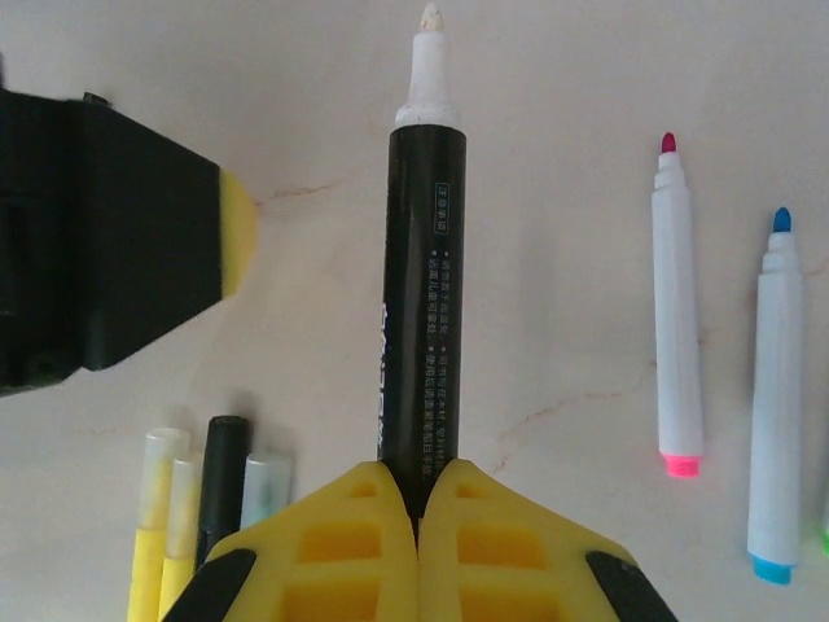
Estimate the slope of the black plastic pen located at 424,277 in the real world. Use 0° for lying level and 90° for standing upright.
2°.
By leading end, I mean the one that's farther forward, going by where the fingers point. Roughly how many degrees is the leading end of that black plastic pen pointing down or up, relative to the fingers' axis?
59° up.
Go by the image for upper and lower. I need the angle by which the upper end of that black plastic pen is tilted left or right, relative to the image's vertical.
1° right.
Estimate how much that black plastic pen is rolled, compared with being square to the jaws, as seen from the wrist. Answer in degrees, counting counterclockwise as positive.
-1
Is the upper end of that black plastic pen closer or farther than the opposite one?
Farther.
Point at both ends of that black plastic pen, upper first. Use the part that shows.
431,4 and 417,534
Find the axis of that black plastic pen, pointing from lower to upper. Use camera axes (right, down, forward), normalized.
x=0.03, y=-1.00, z=0.07
